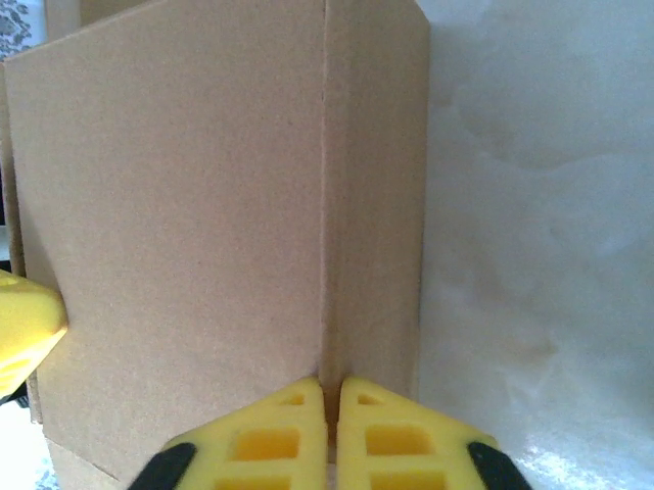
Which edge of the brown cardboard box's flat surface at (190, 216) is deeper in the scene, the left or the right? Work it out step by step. Normal (right, down, forward): [-0.53, 0.13, -0.84]
Result: Left.
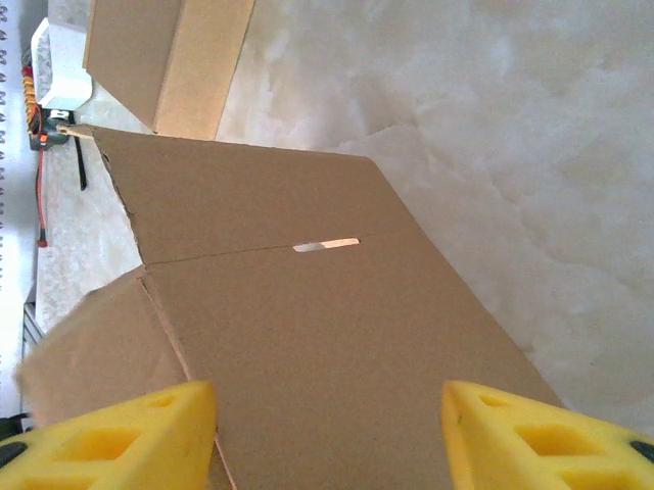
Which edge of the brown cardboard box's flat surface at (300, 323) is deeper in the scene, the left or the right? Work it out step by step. Normal (right, down, forward): [0.50, -0.63, -0.60]
Result: Right.
